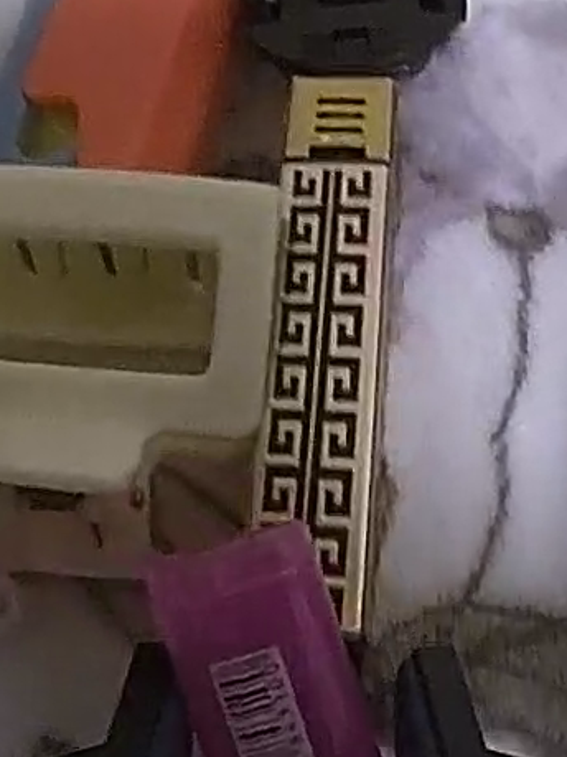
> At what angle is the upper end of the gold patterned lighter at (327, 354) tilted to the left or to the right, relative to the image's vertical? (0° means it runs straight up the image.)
1 degree right.
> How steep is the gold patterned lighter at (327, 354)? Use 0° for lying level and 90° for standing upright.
1 degree.
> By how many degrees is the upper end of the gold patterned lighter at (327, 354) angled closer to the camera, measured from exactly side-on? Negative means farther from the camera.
-23
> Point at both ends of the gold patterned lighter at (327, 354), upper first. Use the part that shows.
(329, 75) and (323, 633)
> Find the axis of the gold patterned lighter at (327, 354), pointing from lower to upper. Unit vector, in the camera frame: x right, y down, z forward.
x=0.03, y=-0.94, z=0.34
